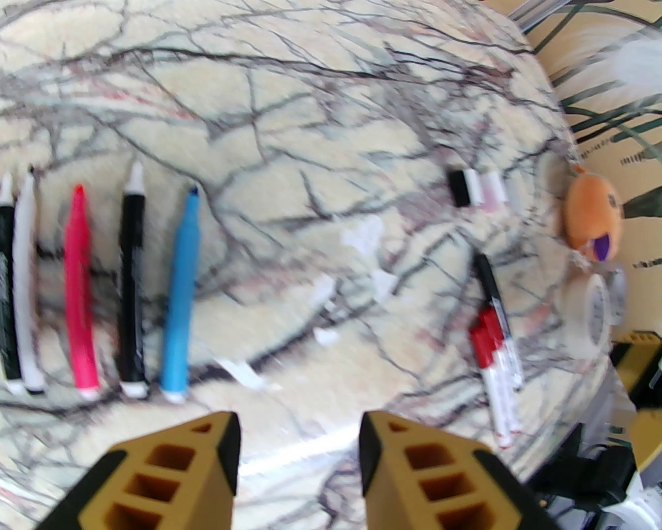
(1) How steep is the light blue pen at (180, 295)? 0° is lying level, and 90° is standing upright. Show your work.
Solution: Ends: upper (196, 187); lower (173, 402)
Axis, lower to upper (right, down, forward): (0.05, -0.98, 0.20)
Up: (0.42, -0.12, -0.90)
Result: 2°
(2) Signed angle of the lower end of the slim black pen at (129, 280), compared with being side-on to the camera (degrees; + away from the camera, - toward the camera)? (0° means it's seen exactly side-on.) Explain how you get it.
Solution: Ends: lower (133, 398); upper (139, 162)
Axis, upper to lower (right, down, forward): (0.03, 0.99, -0.12)
Result: -5
